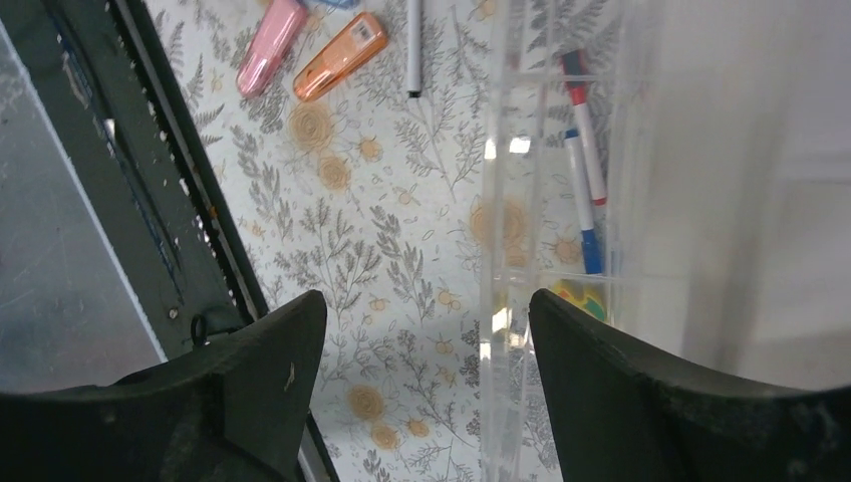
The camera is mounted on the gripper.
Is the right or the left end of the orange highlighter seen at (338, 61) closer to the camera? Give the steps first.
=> Ends: right (380, 24); left (297, 96)
Axis, left to right (right, down, forward): [0.80, -0.45, -0.41]
Result: the right end
